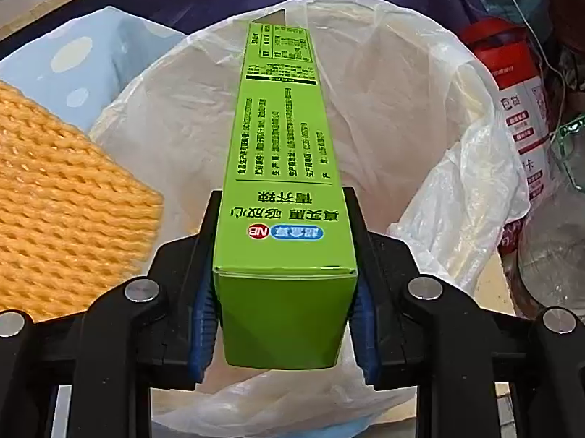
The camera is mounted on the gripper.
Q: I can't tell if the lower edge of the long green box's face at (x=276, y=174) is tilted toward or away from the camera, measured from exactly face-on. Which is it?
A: Toward the camera
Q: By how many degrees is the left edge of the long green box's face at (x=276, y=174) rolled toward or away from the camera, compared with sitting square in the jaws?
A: 3 degrees toward the camera
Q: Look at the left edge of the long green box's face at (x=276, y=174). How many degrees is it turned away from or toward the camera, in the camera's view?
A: 5 degrees toward the camera
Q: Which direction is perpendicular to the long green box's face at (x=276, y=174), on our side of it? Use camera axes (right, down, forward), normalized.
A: x=0.07, y=-0.72, z=-0.69
